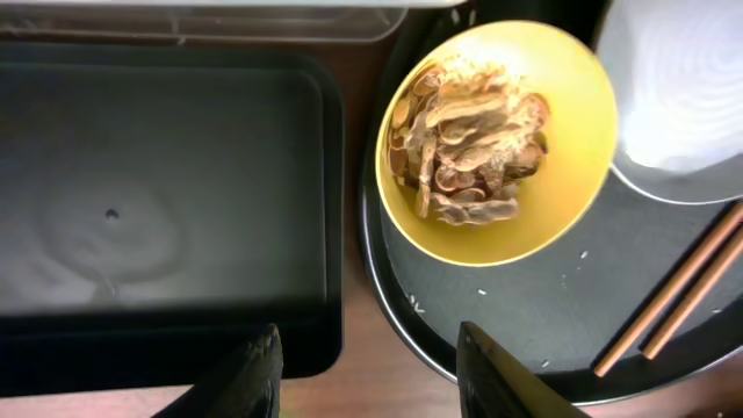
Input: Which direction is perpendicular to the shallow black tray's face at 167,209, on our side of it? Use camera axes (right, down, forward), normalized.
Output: (0.12, 0.37, -0.92)
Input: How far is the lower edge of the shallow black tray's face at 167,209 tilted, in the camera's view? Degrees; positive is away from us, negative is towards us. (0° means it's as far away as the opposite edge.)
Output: 23
